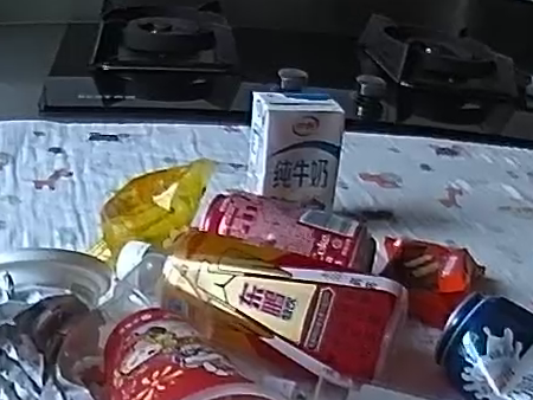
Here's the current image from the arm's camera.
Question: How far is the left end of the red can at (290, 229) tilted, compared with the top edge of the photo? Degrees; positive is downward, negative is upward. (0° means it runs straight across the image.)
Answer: -16

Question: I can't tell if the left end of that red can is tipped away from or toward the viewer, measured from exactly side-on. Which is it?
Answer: Away from the viewer.

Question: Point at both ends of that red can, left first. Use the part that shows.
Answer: (205, 206) and (374, 253)

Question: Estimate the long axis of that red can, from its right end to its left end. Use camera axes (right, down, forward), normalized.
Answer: (-0.94, -0.23, 0.25)

